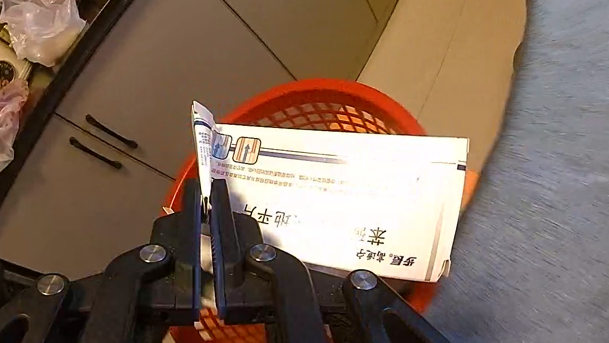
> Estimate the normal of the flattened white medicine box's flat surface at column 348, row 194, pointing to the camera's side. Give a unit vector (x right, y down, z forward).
x=-0.19, y=-0.16, z=-0.97
